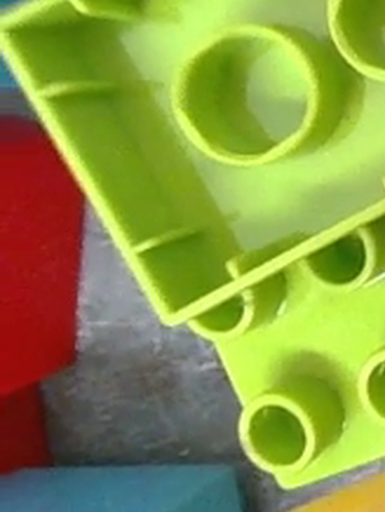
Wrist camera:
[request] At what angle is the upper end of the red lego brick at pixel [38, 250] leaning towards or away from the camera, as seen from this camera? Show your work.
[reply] Ends: upper [36, 118]; lower [39, 387]
Axis, lower to upper (right, down, forward): [-0.02, -0.94, -0.34]
Result: 19° towards
